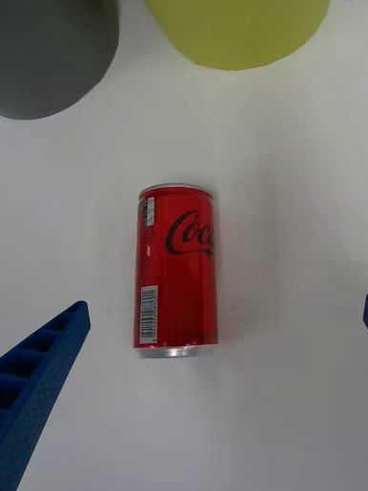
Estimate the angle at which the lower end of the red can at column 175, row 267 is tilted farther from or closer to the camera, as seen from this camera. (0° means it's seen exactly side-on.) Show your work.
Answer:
Ends: lower column 176, row 355; upper column 174, row 184
Axis, upper to lower (right, down, forward): [0.02, 0.97, -0.23]
Result: closer by 10°
